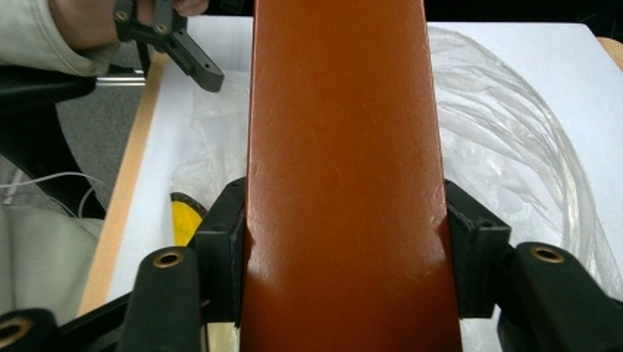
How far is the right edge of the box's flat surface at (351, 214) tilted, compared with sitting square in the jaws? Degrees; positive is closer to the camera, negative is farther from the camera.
-2

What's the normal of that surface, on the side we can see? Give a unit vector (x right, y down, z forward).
x=0.05, y=-0.24, z=-0.97

